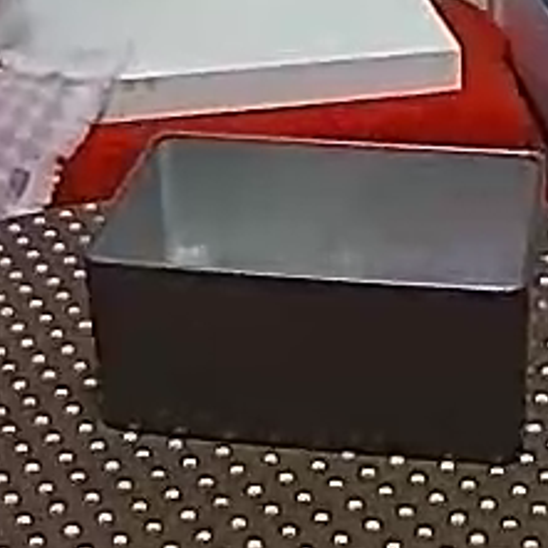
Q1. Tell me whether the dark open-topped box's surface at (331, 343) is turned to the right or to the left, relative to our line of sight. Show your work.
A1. Normal (right, down, forward): x=-0.20, y=0.52, z=-0.83
Result: Left.

